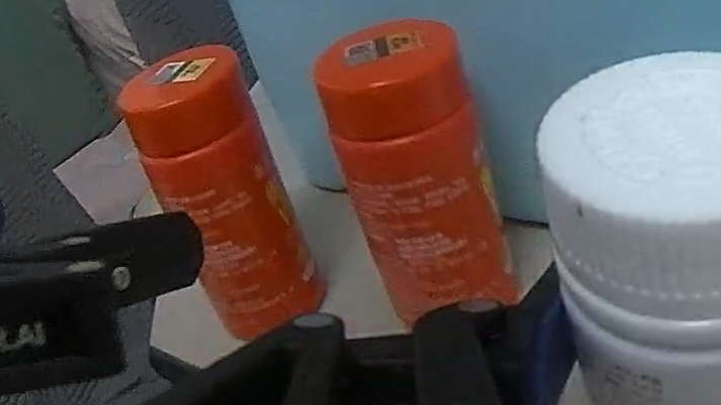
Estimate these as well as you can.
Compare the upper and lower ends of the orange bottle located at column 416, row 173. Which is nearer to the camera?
The upper end
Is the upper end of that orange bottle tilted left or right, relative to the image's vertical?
Left
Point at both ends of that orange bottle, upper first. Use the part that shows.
column 376, row 24 and column 464, row 319
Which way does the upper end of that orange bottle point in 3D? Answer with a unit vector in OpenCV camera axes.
(-0.29, -0.82, -0.49)
